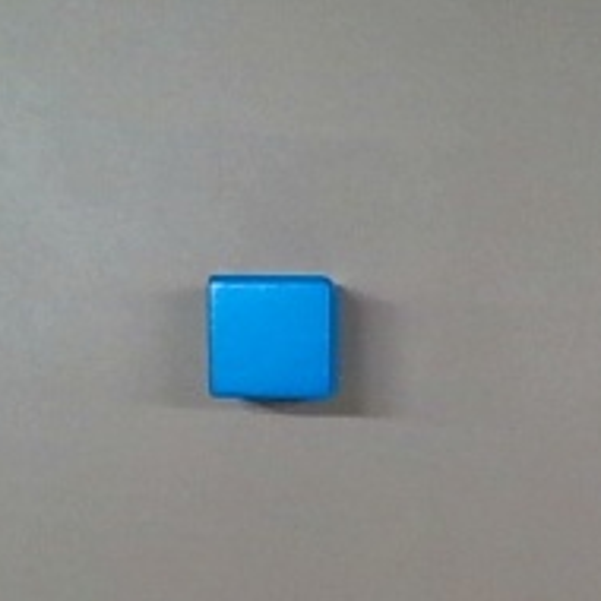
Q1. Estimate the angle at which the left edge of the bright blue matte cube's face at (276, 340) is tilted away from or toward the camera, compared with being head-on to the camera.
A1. 6 deg away.

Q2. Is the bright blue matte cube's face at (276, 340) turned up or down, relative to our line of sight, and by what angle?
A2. 0 deg.

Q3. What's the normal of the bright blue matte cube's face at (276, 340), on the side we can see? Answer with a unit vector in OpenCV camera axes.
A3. x=-0.09, y=-0.03, z=-1.00

